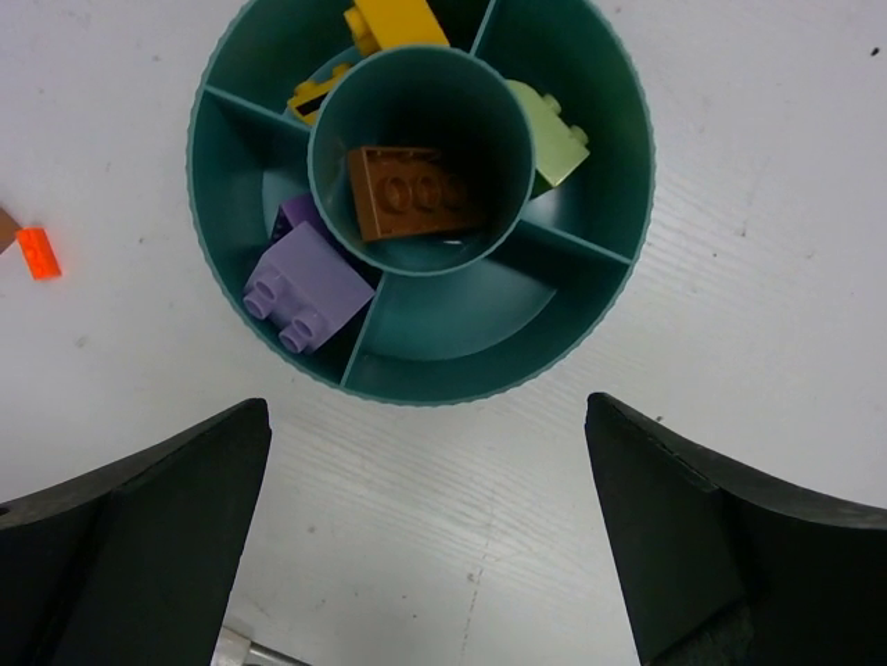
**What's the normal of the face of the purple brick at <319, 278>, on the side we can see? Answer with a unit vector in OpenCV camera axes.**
(0.48, -0.28, -0.83)

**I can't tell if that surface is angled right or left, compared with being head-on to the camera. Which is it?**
Right

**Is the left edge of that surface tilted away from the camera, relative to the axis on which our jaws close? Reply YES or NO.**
NO

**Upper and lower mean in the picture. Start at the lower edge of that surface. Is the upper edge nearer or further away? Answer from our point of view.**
Further away

